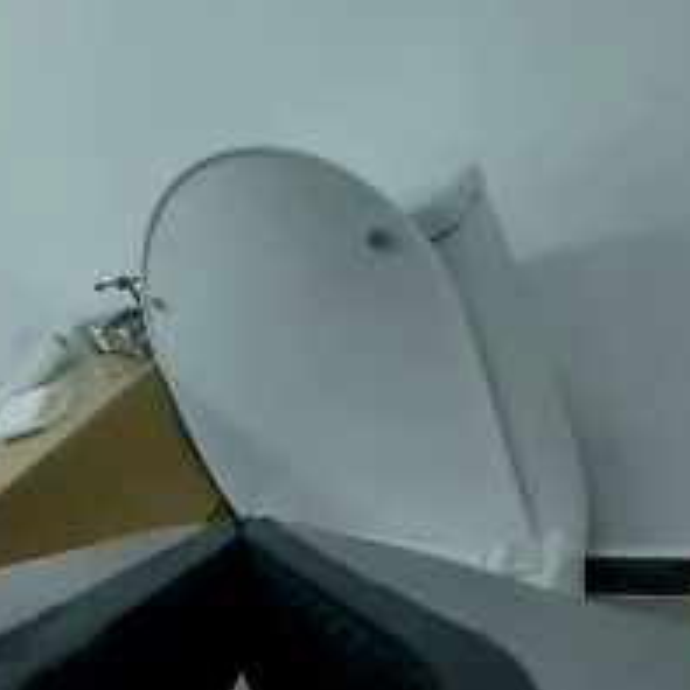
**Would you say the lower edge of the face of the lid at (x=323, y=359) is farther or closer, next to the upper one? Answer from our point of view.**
farther

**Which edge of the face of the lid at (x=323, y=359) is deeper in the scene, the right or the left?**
left

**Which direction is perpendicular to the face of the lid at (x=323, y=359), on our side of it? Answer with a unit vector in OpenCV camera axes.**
[-0.50, 0.47, -0.73]

